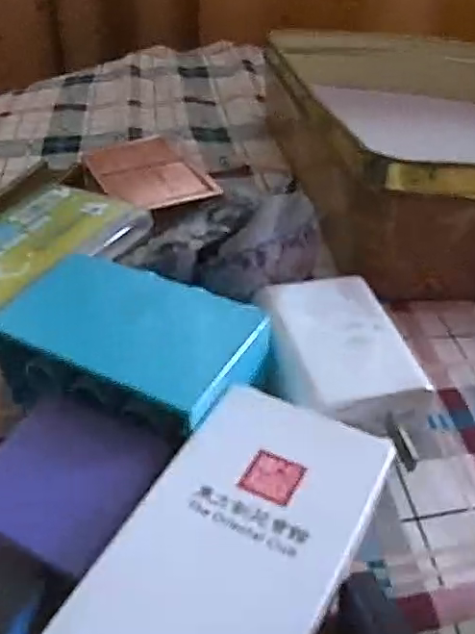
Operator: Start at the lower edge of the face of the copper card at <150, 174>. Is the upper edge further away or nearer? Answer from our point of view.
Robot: Further away.
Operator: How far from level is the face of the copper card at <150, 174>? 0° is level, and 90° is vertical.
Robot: 4°.
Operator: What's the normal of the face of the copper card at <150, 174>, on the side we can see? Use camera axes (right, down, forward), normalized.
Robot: [-0.02, -0.77, -0.63]
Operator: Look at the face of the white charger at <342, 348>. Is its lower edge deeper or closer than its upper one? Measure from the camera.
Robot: Closer.
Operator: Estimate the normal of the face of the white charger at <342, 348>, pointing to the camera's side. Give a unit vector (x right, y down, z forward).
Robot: [0.06, -0.76, -0.65]
